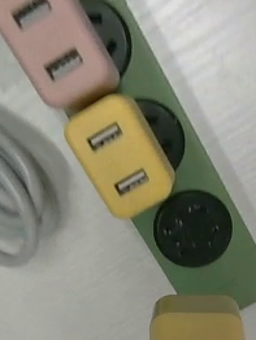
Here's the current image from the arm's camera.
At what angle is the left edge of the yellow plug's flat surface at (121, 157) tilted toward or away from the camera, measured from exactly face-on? Away from the camera by 6°
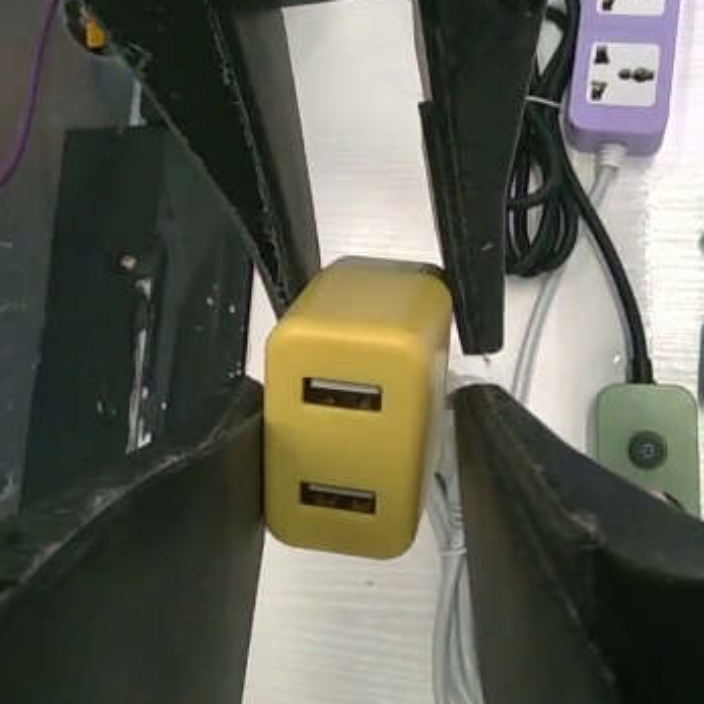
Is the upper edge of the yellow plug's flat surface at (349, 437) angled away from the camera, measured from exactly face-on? No
